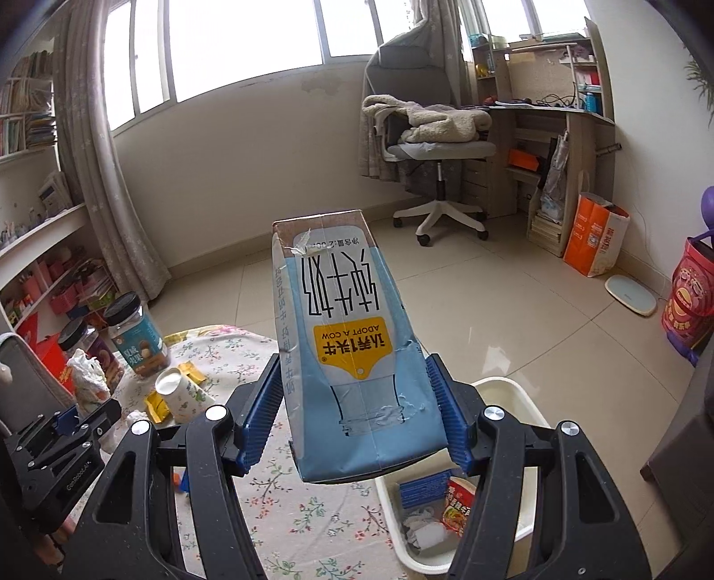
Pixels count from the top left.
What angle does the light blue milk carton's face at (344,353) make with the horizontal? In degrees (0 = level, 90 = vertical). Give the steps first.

Normal (right, down, forward): (0.09, -0.56, -0.82)
Up: (-0.15, -0.83, -0.54)
Result: 27 degrees

